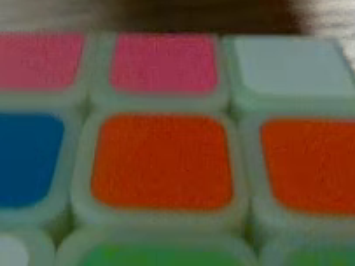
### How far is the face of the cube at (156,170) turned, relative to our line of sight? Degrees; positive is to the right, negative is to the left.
2

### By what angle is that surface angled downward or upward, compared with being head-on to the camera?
42° up

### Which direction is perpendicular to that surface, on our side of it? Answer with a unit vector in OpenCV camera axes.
x=0.05, y=-0.72, z=-0.69

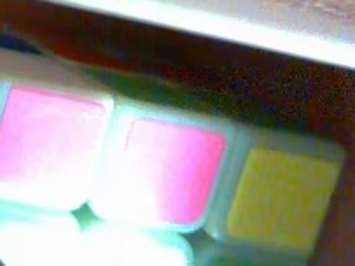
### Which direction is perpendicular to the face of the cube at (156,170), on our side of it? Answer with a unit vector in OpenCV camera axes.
x=0.54, y=0.34, z=-0.77

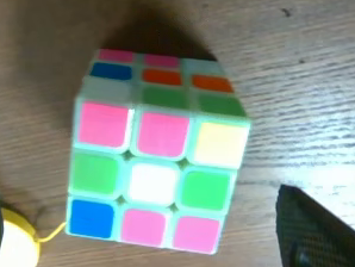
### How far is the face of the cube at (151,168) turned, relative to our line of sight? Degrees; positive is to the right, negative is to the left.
1

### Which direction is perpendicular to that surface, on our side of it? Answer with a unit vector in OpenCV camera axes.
x=0.07, y=0.48, z=-0.87

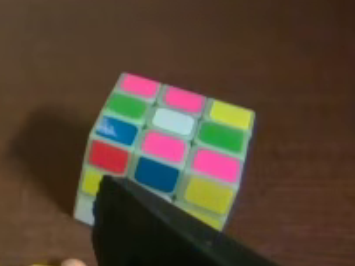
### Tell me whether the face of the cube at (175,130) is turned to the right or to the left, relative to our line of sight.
right

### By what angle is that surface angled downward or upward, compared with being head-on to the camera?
49° up

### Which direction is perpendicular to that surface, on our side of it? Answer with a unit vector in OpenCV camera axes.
x=0.22, y=-0.74, z=-0.64

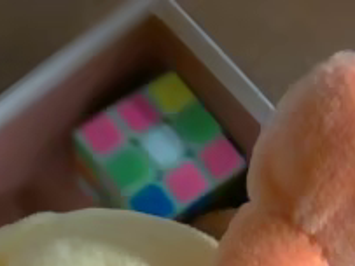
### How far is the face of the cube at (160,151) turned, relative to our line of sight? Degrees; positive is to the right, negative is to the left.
7

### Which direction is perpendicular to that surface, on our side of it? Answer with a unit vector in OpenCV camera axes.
x=0.13, y=-0.42, z=-0.90

